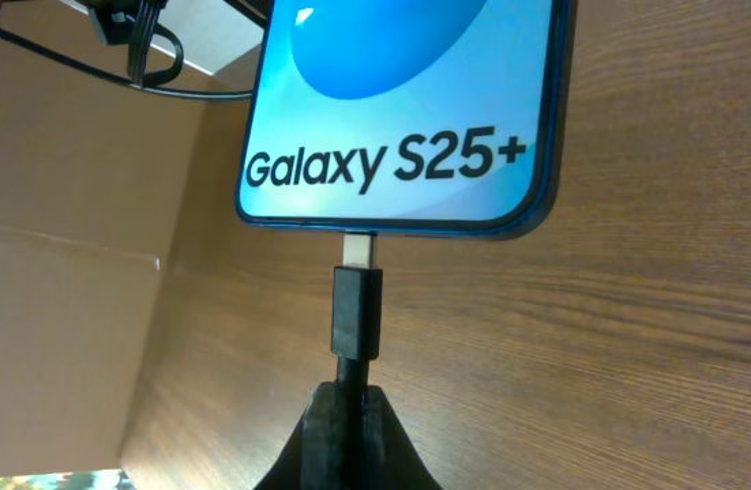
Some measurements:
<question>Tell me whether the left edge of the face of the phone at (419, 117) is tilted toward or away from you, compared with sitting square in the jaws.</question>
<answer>away</answer>
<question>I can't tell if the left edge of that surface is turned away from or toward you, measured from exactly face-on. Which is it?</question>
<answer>away</answer>
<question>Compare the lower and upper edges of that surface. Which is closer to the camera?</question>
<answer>lower</answer>
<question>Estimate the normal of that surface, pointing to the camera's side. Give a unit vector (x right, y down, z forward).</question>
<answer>(-0.53, -0.17, -0.83)</answer>
